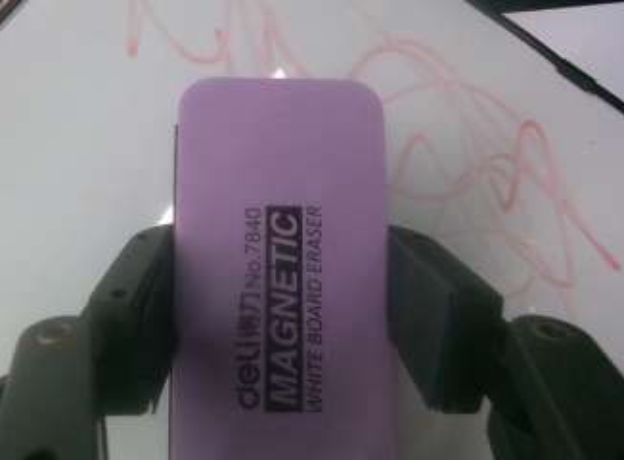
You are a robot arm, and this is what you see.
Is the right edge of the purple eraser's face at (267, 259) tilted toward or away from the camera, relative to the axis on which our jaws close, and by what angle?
toward the camera by 4 degrees
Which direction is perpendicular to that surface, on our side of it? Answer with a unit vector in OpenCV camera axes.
x=0.11, y=-0.11, z=-0.99
